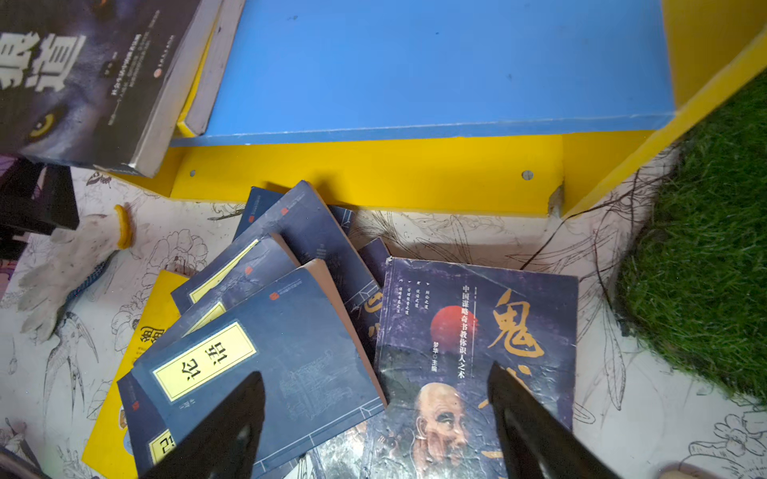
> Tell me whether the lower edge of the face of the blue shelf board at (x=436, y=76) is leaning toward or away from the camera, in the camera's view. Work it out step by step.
Normal (right, down, forward): (-0.25, -0.24, -0.94)
Result: Toward.
